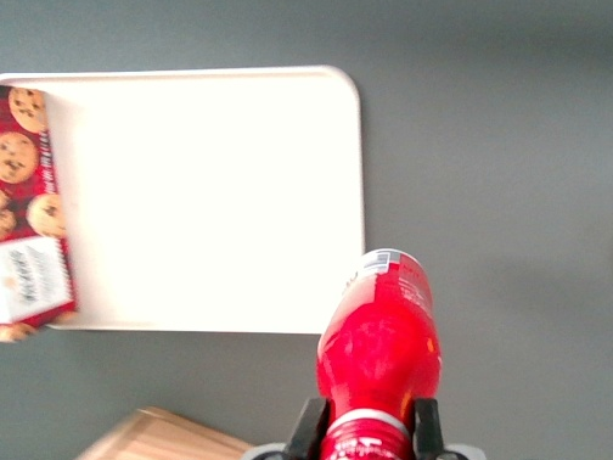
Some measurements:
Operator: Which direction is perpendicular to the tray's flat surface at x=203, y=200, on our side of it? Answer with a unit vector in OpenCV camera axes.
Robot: [-0.23, 0.17, -0.96]
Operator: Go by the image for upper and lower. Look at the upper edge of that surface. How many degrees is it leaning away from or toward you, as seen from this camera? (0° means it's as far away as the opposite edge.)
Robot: 7° toward me
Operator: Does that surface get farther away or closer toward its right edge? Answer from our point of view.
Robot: closer
